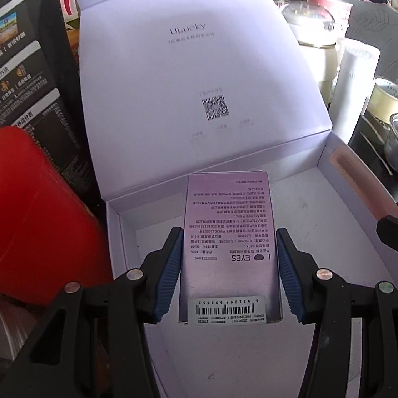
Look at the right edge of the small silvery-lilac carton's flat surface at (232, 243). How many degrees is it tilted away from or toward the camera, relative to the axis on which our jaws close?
toward the camera by 1°
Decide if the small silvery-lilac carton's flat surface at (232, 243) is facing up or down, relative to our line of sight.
up
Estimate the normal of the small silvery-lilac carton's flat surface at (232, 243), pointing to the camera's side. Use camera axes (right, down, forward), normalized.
x=-0.11, y=-0.49, z=-0.86
